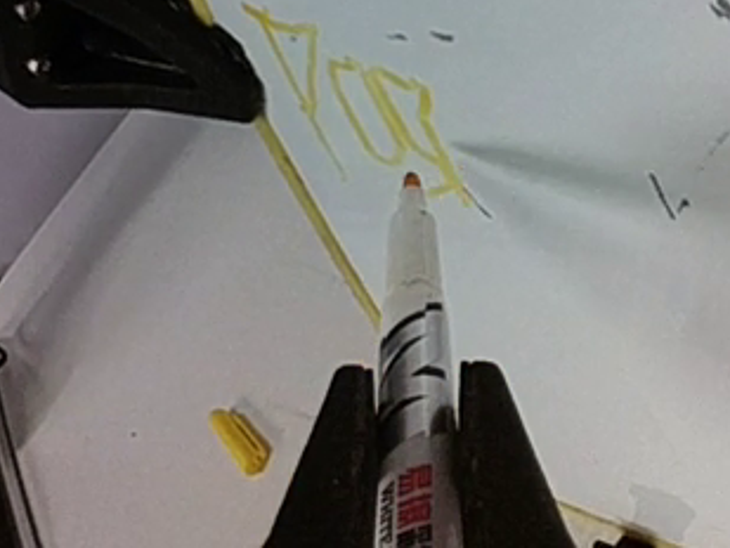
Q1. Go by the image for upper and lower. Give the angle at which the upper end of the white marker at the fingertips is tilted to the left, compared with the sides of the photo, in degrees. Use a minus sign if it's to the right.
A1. 1

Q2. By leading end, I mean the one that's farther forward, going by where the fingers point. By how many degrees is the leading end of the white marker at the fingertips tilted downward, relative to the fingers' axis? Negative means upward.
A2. 16

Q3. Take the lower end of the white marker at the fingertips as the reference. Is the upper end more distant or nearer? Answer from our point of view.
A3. more distant

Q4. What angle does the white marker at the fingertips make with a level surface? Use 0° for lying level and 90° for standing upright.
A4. 26 degrees

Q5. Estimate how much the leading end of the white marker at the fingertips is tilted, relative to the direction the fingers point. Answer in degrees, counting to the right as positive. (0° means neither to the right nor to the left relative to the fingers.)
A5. -1

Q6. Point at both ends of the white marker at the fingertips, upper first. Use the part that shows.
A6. 412,173 and 417,547

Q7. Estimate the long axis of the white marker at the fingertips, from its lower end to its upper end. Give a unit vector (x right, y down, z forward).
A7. x=0.05, y=-0.52, z=0.85

